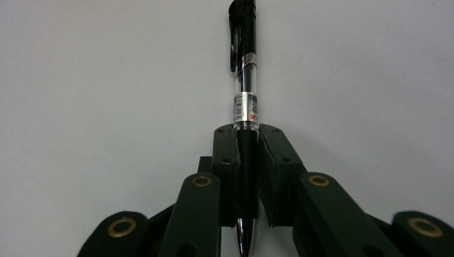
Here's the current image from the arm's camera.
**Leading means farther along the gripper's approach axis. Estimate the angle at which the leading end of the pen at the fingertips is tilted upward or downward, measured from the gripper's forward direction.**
upward by 53 degrees

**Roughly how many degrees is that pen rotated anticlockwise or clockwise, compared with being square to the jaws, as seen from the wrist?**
0 degrees

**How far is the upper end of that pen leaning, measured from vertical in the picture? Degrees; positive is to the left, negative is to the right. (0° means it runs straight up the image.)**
2

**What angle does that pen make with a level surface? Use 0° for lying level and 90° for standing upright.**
1 degree

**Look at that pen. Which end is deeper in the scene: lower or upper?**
the upper end

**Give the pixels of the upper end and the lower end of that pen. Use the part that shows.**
(242,0) and (250,256)

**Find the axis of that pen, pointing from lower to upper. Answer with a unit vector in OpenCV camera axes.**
(0.00, -0.95, 0.32)

